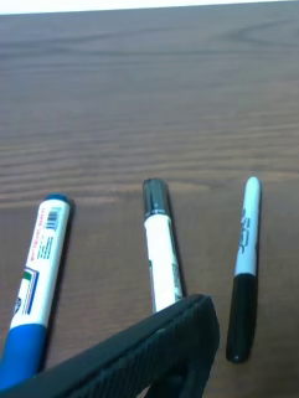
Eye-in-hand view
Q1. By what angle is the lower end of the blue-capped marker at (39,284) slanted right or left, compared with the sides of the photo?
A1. left by 10 degrees

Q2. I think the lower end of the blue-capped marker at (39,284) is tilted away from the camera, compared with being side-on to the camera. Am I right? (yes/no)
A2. no

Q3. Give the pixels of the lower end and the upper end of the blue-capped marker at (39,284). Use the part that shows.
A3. (19,386) and (54,193)

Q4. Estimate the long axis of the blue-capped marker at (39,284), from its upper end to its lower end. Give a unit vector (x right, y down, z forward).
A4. [0.03, 0.71, -0.70]

